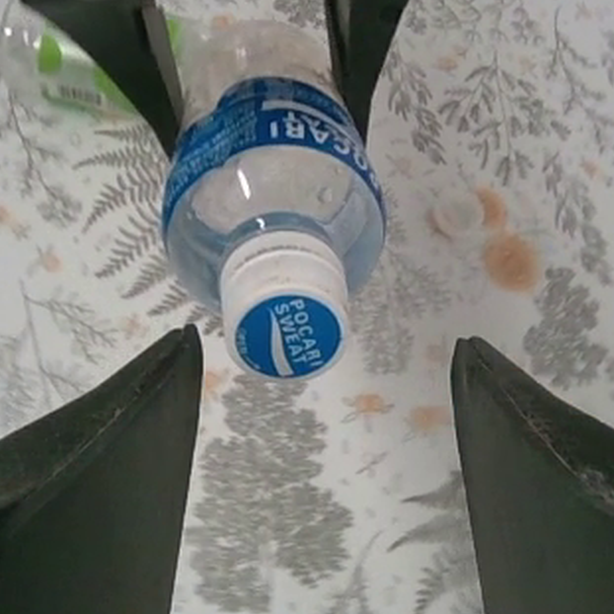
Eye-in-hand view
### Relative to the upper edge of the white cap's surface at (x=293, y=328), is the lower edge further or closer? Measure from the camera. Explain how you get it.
Normal (right, down, forward): [0.11, 0.54, -0.84]
Result: Further.

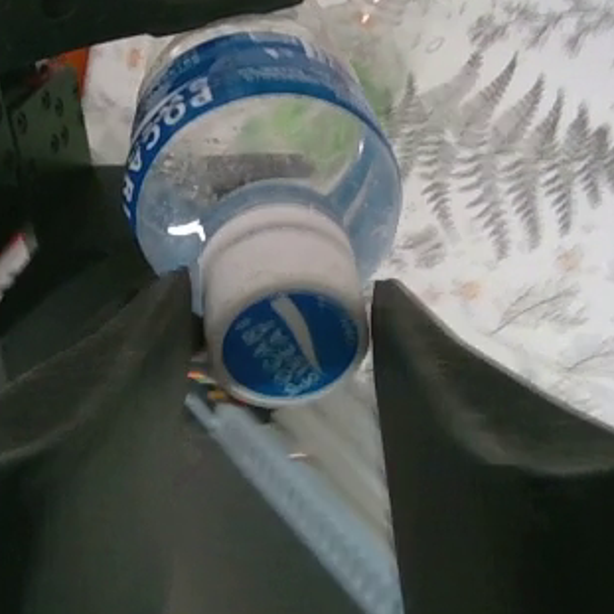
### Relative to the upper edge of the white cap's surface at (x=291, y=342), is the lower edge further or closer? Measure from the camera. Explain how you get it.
Normal (right, down, forward): [0.06, 0.55, -0.83]
Result: Further.

